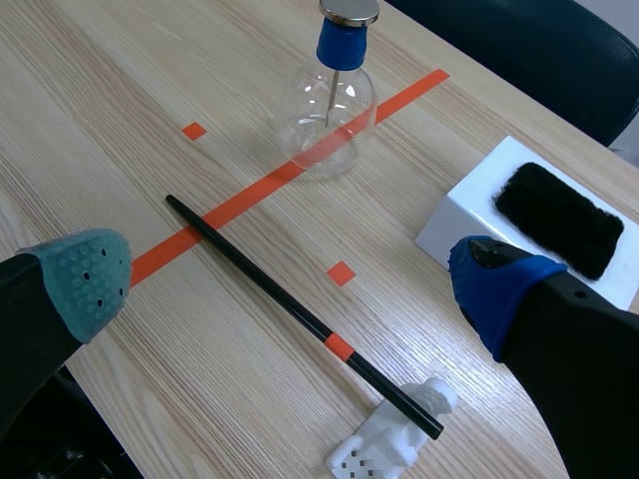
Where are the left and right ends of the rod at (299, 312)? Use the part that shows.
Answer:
(167, 196) and (440, 434)
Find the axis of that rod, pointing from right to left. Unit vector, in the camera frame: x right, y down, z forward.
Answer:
(-0.74, -0.56, 0.37)
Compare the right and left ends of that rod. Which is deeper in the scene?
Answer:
left
